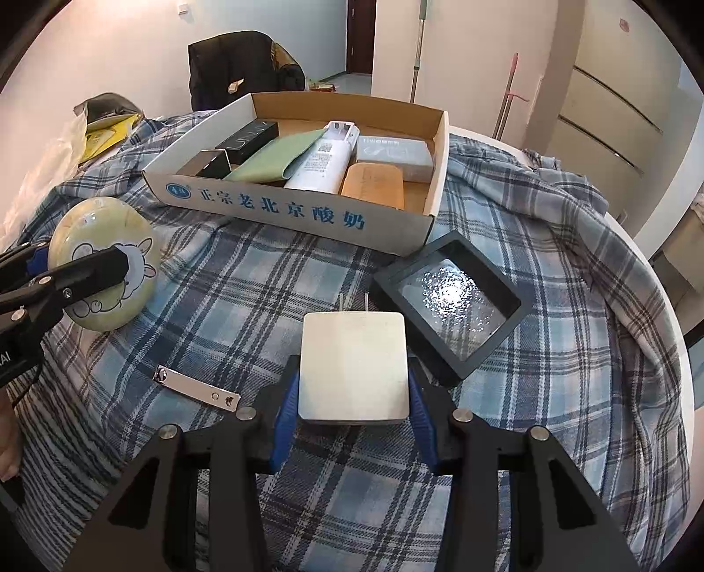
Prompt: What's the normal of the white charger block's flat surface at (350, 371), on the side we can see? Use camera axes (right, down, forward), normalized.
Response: [-0.02, -0.51, -0.86]

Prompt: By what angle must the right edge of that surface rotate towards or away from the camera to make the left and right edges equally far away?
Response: Turn it 2° away from the camera.

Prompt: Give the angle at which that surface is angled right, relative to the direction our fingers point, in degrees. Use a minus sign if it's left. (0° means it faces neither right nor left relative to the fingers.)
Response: -2

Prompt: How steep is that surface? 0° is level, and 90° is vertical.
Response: 5°.

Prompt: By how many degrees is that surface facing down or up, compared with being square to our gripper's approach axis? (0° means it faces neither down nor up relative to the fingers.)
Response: 44° up.

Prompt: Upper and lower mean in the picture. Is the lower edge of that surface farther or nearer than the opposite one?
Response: Nearer.

